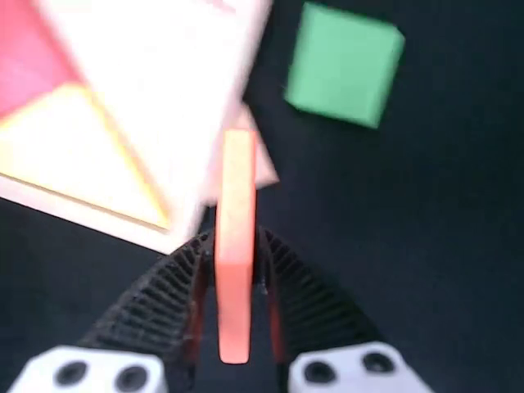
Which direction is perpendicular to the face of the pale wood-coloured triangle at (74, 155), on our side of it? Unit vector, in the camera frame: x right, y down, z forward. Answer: (0.03, 0.34, -0.94)
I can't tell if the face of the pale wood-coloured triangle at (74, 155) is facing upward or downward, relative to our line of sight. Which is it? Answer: Down.
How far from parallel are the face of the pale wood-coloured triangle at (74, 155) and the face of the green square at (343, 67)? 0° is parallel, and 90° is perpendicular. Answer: 3°.
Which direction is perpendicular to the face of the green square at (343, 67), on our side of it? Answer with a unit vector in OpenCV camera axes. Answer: (-0.01, 0.36, -0.93)
